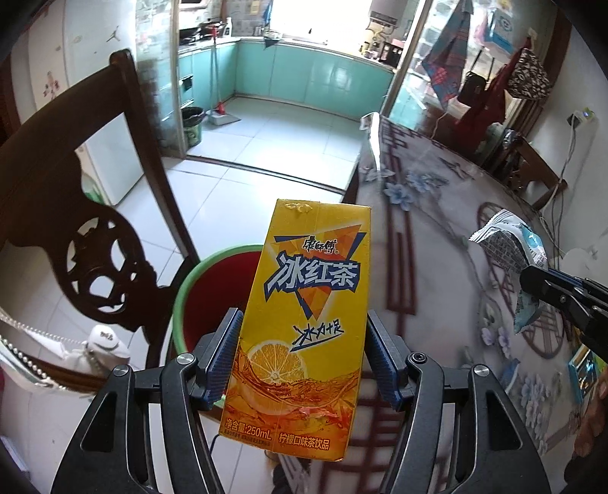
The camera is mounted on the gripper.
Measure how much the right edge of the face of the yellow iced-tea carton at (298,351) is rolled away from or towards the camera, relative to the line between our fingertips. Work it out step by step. Normal (right, down, forward): (-0.06, -0.52, -0.85)
Line between the fingertips: (1.00, 0.01, 0.03)
Result: 5 degrees towards the camera.
